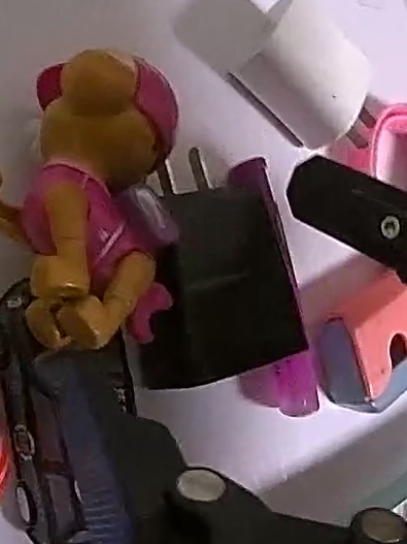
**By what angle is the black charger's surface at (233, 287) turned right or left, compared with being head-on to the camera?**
36 degrees right

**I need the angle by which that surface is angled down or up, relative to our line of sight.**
14 degrees up

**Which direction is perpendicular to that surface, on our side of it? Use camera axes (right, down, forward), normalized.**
(0.53, -0.22, -0.82)

